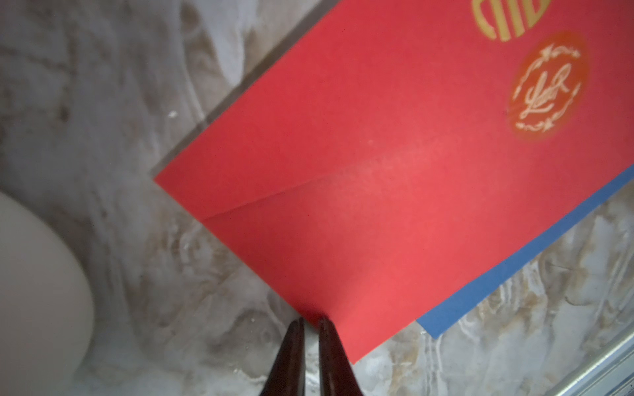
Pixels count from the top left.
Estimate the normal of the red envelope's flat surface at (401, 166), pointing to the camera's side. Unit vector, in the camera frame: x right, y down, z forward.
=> x=0.18, y=0.30, z=-0.94
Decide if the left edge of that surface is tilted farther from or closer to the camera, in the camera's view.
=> closer to the camera
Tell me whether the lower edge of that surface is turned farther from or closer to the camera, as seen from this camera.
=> farther from the camera
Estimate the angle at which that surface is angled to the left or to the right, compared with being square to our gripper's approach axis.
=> 10° to the right
